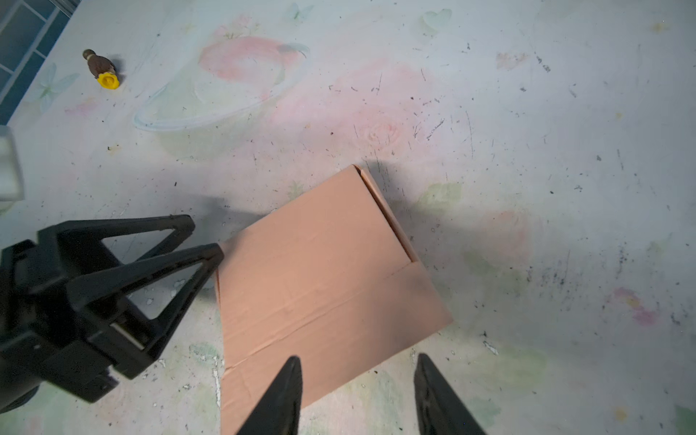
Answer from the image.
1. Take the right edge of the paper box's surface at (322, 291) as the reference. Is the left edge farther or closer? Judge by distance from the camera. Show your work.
Normal (right, down, forward): x=-0.31, y=-0.50, z=-0.81
Result: farther
